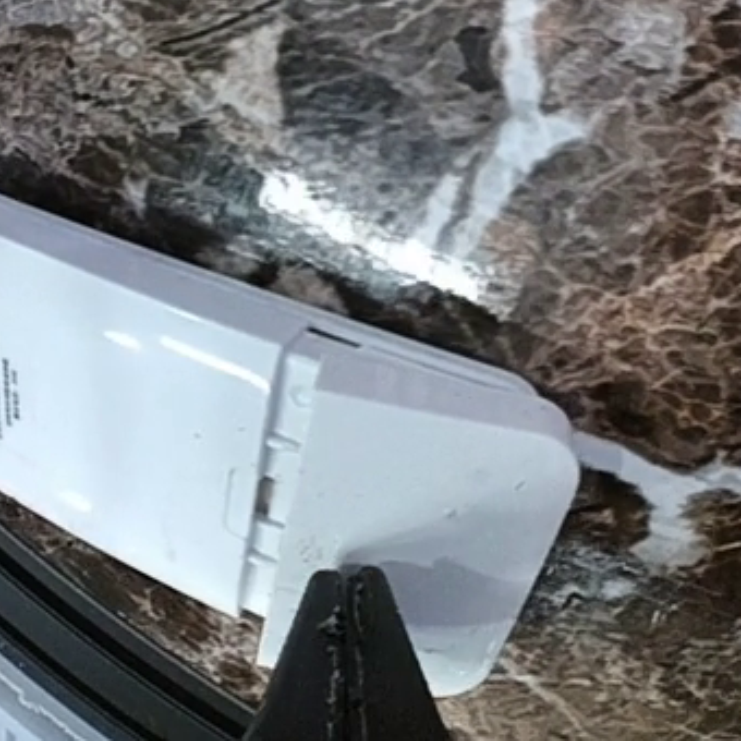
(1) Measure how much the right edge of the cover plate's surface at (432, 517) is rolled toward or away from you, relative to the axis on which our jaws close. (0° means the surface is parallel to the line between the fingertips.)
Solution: 14 degrees toward
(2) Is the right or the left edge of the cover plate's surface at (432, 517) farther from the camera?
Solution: Left
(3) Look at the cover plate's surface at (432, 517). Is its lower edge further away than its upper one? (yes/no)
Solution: Yes
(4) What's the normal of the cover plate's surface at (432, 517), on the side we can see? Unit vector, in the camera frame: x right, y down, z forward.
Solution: x=-0.21, y=0.38, z=-0.90
